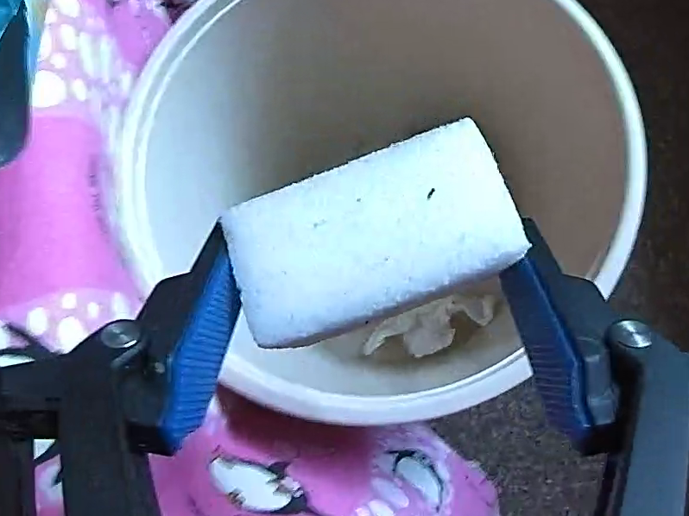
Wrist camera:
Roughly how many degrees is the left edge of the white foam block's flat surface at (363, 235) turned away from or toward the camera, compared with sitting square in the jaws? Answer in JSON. {"direction": "away", "degrees": 6}
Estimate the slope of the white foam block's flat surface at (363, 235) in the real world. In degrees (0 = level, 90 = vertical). 4°
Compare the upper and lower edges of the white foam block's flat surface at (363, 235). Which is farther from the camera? the upper edge
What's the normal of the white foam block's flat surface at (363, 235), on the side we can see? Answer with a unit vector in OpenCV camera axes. x=-0.14, y=-0.13, z=-0.98
